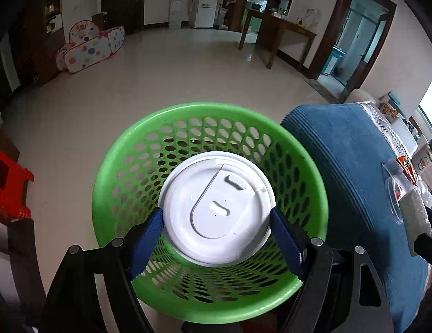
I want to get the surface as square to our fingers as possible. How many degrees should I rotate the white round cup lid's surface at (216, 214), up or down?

turn it down by 24 degrees

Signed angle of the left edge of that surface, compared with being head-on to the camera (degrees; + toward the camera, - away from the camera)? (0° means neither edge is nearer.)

4

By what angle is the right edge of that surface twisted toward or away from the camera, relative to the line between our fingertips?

away by 3 degrees

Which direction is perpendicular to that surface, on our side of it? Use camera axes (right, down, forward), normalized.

[0.06, -0.15, -0.99]

